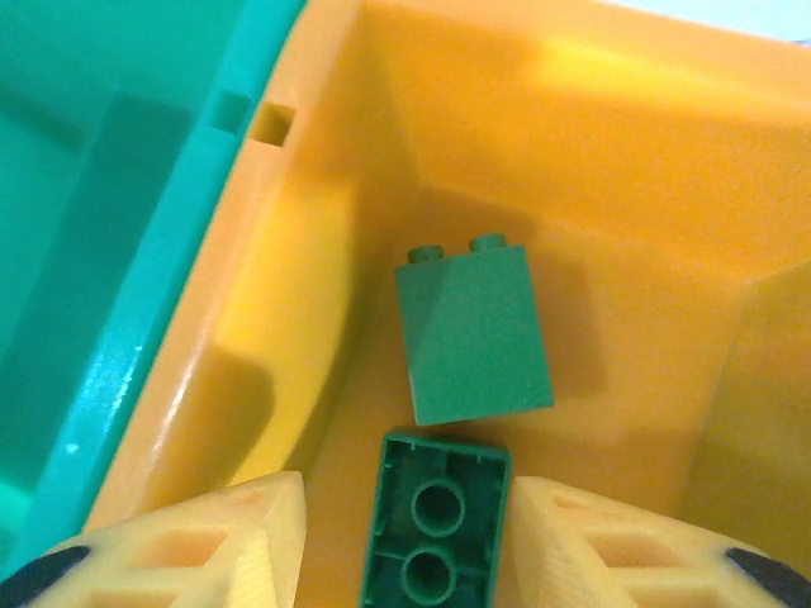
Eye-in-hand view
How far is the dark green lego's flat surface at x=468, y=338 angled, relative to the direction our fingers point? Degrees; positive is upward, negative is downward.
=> 33
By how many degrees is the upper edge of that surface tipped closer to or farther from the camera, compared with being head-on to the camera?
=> farther by 5 deg
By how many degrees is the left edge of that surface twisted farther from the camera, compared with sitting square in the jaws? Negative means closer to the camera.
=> 9
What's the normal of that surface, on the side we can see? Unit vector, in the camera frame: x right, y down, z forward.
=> x=-0.16, y=-0.15, z=-0.98
